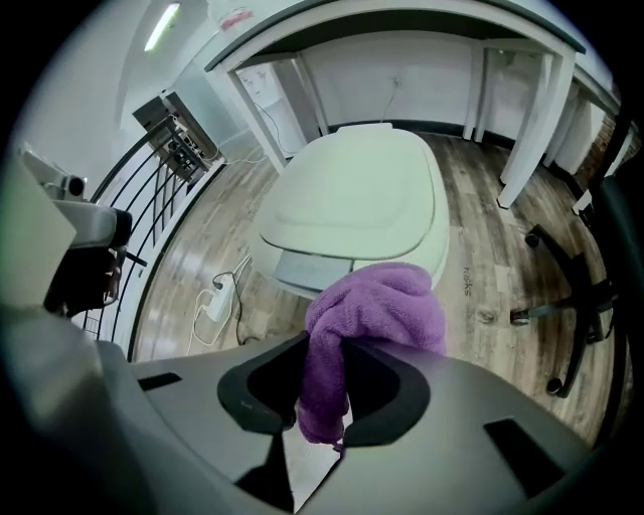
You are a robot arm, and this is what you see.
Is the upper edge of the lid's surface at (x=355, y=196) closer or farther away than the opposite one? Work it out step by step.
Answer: Normal (right, down, forward): (-0.30, -0.43, -0.85)
Result: farther away
